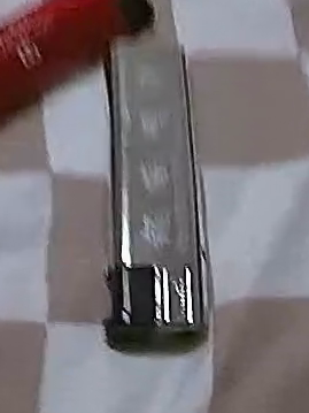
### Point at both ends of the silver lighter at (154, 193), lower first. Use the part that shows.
(162, 348) and (143, 38)

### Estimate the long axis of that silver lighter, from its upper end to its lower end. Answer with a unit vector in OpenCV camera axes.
x=0.05, y=0.89, z=-0.45

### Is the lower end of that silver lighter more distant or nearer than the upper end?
Nearer

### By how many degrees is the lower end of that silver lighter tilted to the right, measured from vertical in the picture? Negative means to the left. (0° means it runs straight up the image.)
3

